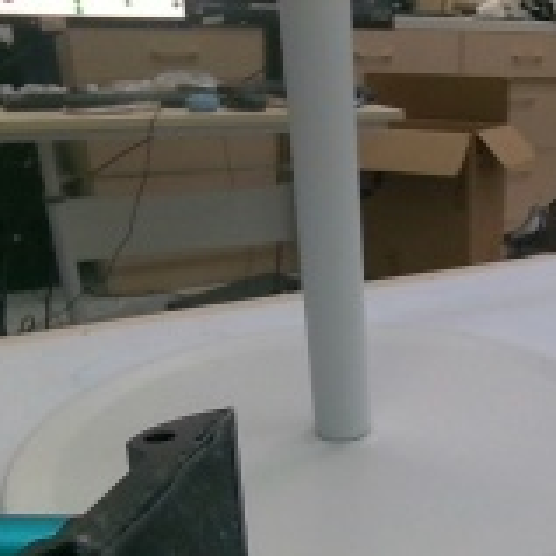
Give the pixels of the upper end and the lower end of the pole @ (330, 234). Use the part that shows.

(315, 1) and (344, 439)

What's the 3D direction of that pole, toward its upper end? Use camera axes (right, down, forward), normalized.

x=-0.08, y=-0.95, z=-0.31

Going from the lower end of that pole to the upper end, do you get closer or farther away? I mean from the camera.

closer

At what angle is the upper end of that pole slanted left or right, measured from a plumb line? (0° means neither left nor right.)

left by 1 degree

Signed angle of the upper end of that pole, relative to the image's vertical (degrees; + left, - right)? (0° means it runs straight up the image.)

4

